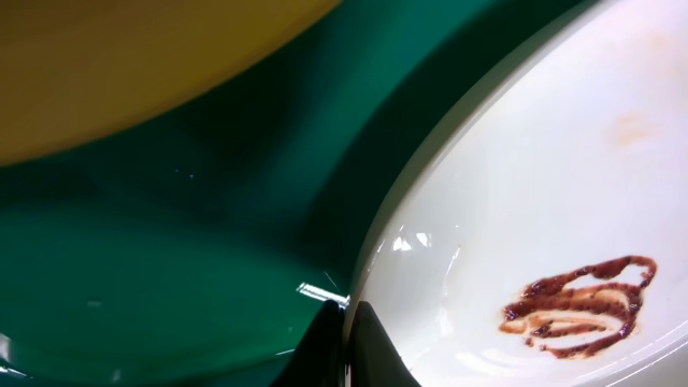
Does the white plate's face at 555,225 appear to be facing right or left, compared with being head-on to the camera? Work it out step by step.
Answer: Normal (right, down, forward): x=0.18, y=0.46, z=-0.87
Result: Right
